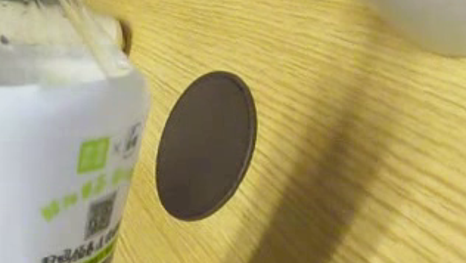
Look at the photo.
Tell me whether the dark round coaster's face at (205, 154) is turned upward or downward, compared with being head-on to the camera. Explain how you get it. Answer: Normal (right, down, forward): [-0.69, -0.19, -0.70]
Result: up
